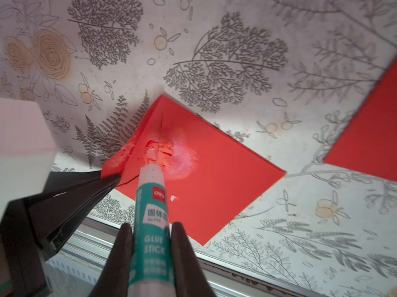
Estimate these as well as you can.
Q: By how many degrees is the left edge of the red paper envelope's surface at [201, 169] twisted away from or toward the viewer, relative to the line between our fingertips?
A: 12 degrees away
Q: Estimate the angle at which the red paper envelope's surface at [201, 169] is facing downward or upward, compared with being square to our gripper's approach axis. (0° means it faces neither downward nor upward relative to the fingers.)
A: 1 degree down
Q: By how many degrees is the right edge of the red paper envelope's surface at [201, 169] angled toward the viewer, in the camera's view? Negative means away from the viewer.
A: 0
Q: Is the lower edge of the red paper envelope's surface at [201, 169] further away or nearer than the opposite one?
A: Further away
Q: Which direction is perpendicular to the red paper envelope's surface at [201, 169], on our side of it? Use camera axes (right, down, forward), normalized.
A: x=0.00, y=0.52, z=-0.85
